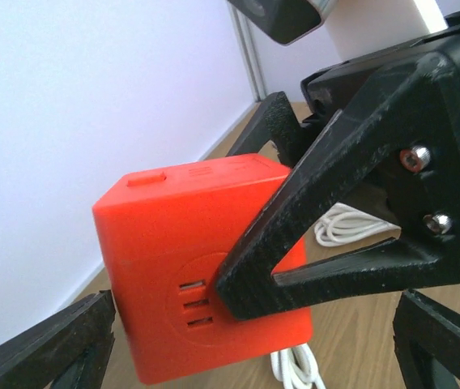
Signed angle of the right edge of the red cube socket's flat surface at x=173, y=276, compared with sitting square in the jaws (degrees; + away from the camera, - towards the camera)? 12
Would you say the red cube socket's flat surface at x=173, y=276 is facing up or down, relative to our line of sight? Down
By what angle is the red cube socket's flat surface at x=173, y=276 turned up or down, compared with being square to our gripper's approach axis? Up by 10 deg
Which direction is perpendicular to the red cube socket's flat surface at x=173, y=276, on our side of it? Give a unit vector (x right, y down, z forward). [0.15, 0.24, -0.96]
